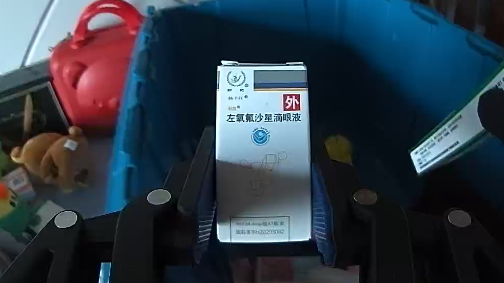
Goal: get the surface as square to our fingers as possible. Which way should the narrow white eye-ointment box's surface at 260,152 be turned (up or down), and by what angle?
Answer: turn it 33 deg down
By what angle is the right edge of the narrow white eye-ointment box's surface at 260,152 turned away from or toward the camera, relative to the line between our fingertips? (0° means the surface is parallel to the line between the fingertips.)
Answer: 0 deg
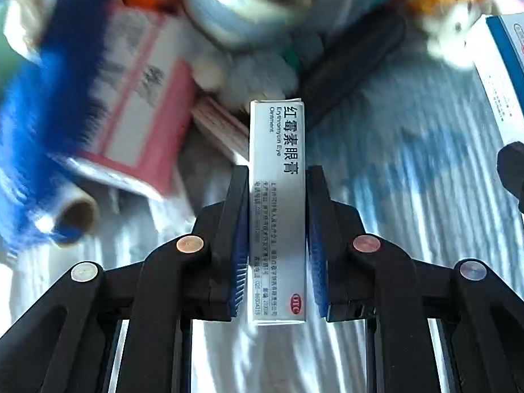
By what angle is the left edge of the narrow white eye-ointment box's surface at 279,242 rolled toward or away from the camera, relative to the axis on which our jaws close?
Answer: 1 deg away from the camera
